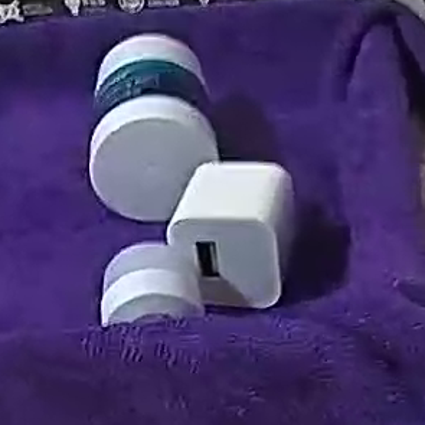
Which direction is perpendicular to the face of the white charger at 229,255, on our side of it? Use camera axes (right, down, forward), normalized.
(-0.24, 0.44, -0.87)
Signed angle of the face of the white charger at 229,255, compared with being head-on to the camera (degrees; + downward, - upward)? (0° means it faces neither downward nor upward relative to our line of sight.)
29
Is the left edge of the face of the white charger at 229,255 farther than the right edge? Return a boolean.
true
